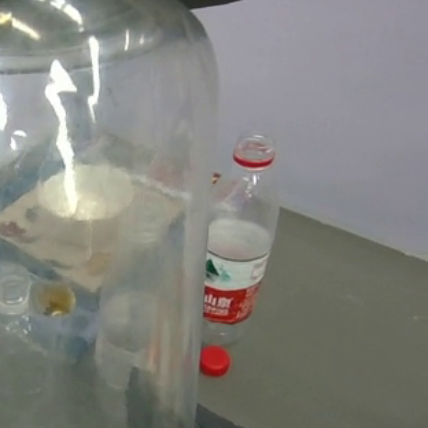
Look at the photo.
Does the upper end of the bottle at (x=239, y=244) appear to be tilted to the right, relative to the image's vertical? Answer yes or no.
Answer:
Yes
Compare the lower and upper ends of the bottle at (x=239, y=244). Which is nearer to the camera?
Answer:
Upper
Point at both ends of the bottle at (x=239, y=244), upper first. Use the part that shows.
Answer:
(x=260, y=134) and (x=219, y=347)
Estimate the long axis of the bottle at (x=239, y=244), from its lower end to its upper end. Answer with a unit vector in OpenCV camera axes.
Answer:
x=0.11, y=-0.90, z=-0.43
